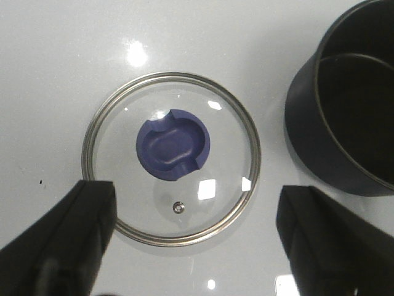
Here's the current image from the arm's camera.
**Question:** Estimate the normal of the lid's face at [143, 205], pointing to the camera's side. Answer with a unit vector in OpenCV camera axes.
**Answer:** x=0.05, y=-0.17, z=-0.98

